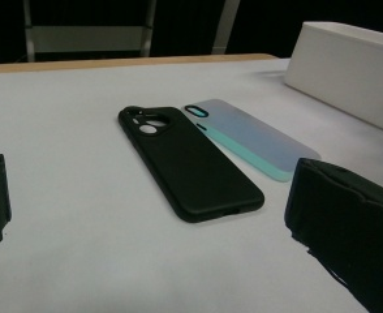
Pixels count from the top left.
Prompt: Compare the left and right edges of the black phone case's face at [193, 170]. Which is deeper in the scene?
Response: the right edge

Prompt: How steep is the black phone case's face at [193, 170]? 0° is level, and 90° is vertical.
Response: 1°

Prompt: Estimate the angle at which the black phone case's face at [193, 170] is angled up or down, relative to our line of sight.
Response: 52° up

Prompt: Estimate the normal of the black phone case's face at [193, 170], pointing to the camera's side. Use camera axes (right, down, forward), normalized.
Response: [0.24, -0.80, -0.56]

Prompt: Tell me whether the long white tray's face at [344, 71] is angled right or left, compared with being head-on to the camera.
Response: left

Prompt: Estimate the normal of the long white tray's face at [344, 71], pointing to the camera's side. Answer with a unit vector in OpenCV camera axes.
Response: [-0.79, 0.23, -0.57]

